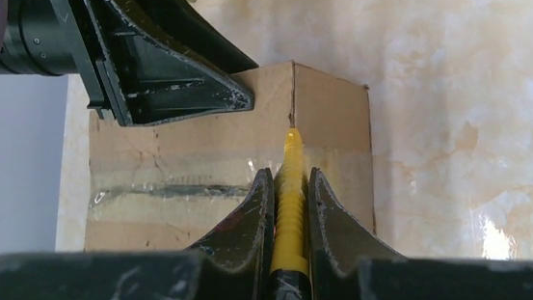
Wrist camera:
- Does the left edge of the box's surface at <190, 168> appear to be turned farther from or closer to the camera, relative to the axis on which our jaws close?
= farther from the camera
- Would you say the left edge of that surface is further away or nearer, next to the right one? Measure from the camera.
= further away
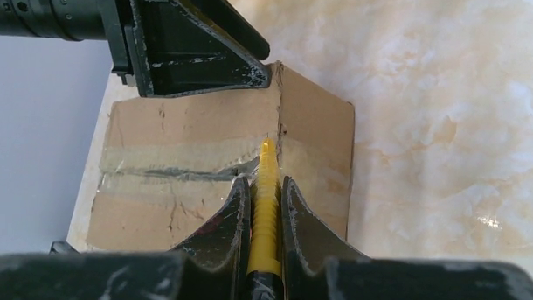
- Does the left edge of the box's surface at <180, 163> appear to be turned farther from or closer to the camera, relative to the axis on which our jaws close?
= farther from the camera
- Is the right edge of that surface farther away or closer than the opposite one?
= closer
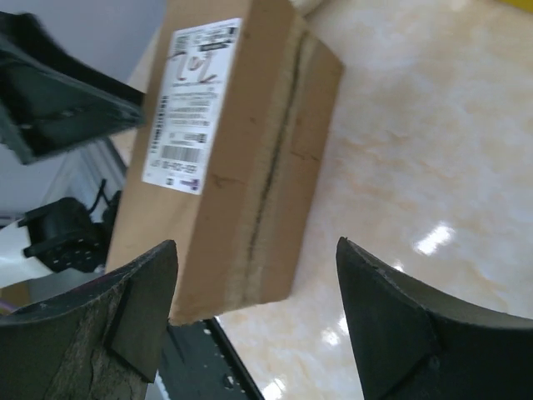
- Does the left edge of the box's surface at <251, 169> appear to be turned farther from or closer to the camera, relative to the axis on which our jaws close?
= closer to the camera
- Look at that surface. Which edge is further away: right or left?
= the right edge
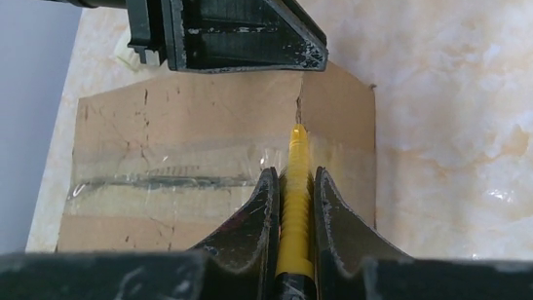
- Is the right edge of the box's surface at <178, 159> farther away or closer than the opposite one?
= closer
